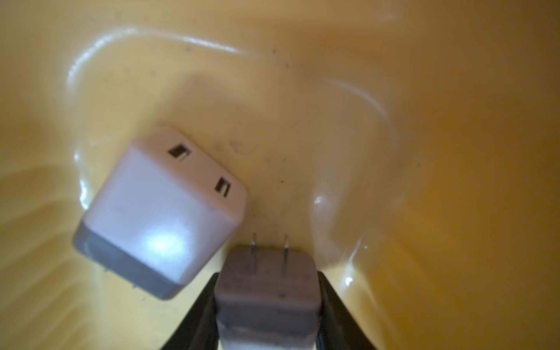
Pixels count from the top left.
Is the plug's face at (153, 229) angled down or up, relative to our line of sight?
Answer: down
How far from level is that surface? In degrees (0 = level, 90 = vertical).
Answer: 5°
